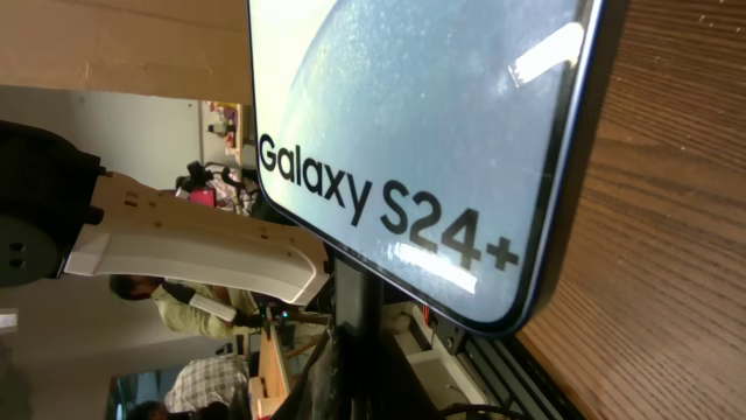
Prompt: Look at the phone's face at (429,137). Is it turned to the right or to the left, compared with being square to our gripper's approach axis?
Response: left

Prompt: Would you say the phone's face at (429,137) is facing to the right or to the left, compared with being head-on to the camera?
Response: left

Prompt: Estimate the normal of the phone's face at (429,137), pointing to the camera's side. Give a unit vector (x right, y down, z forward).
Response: x=-0.67, y=0.14, z=-0.73

